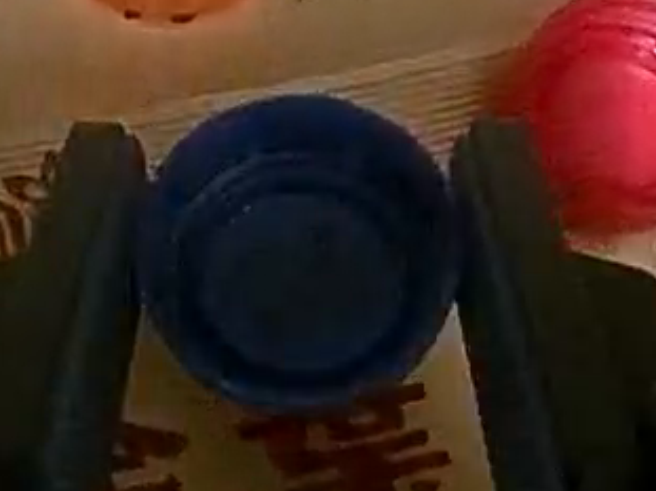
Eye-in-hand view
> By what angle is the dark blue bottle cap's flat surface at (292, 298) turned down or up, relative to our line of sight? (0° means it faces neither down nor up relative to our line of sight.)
10° down
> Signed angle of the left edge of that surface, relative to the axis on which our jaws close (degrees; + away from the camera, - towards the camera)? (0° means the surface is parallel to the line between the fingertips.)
0
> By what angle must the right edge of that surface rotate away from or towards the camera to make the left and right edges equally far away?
Turn it 1° towards the camera
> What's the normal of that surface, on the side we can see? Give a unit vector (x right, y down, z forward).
x=0.04, y=0.13, z=-0.99
